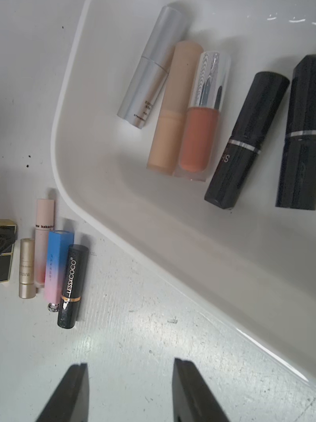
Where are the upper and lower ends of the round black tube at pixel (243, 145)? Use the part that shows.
(275, 72) and (217, 206)

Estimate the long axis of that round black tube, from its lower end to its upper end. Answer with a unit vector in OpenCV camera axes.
[0.35, -0.92, -0.18]

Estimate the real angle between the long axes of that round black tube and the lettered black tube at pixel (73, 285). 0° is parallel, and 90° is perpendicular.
14 degrees

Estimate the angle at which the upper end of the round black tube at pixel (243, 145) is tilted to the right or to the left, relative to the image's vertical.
23 degrees right

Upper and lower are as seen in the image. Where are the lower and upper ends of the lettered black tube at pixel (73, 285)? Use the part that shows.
(65, 328) and (81, 245)

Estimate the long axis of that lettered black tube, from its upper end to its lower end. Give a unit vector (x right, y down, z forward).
[-0.22, 0.98, -0.02]

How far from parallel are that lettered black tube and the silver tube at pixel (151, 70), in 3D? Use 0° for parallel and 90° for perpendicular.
21 degrees

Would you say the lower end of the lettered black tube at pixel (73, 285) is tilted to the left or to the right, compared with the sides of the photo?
left

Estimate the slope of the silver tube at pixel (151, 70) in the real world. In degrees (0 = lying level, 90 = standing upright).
1 degree

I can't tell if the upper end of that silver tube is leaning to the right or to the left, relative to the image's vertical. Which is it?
right

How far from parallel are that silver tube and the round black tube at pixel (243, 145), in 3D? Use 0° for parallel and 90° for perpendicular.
7 degrees

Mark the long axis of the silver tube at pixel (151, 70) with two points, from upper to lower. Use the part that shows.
(178, 5) and (129, 123)

